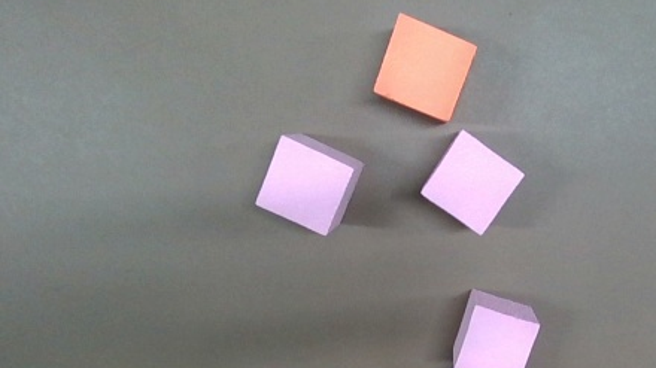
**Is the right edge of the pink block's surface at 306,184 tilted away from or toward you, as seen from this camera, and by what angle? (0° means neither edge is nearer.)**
toward by 15 degrees

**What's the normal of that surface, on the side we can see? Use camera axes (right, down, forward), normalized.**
[-0.22, 0.08, -0.97]

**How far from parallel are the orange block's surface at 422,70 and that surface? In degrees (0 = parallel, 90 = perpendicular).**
1 degree

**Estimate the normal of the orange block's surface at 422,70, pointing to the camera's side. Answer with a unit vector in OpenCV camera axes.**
[-0.21, 0.10, -0.97]

